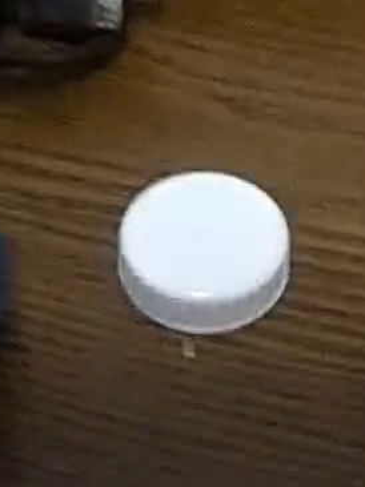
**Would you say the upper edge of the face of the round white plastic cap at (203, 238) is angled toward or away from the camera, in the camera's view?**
away

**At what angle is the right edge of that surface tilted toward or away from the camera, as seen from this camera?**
2° away

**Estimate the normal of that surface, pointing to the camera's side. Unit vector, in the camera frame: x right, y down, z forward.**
x=0.02, y=-0.57, z=-0.82

